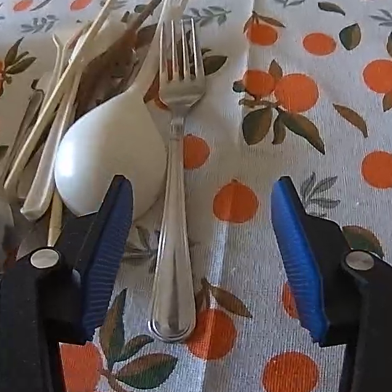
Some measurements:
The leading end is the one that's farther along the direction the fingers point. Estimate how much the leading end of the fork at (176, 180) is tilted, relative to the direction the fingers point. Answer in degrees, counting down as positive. -33
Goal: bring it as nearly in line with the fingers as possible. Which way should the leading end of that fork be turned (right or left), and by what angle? Turn it 1° right.
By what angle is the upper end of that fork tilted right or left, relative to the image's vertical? 2° right.
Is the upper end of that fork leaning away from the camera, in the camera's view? Yes.
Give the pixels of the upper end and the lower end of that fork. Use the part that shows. (183, 17) and (172, 341)
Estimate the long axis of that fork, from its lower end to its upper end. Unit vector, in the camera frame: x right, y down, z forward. [0.00, -0.89, 0.45]
